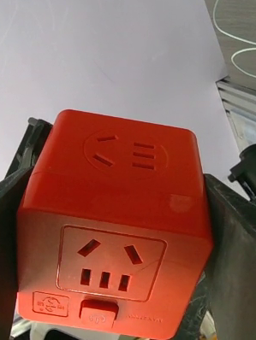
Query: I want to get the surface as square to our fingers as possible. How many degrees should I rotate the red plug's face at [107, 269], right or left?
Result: turn it right by 4°
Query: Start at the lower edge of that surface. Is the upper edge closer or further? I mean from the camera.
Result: closer
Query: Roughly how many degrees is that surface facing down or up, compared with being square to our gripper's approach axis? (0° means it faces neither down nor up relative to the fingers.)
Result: up by 20°
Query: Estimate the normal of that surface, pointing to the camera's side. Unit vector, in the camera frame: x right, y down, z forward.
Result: [-0.05, 0.58, -0.82]
